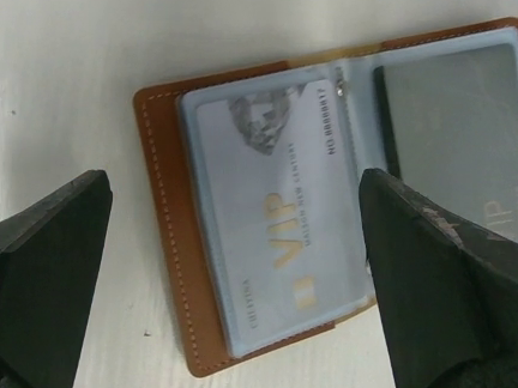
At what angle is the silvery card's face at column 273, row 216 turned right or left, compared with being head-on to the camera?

Right by 23 deg.

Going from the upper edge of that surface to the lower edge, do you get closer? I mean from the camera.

No.

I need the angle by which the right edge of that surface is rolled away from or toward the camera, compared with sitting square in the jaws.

Away by 19 deg.

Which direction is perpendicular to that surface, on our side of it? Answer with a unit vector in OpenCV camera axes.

[0.36, 0.17, -0.92]

